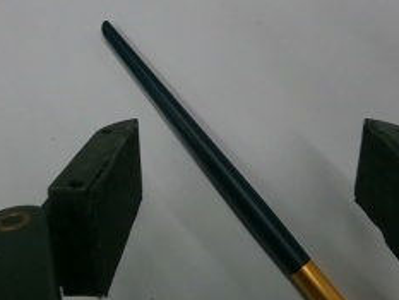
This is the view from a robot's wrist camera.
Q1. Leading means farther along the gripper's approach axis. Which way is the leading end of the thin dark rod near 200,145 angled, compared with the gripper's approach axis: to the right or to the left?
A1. To the left.

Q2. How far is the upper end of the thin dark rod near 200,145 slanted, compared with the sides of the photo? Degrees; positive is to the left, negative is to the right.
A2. 38

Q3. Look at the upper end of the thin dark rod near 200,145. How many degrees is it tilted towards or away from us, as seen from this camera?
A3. Away from us by 21°.

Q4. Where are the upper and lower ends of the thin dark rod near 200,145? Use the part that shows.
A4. 103,23 and 298,269

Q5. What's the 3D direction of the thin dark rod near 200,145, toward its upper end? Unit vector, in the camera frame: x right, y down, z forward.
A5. x=-0.59, y=-0.75, z=0.30

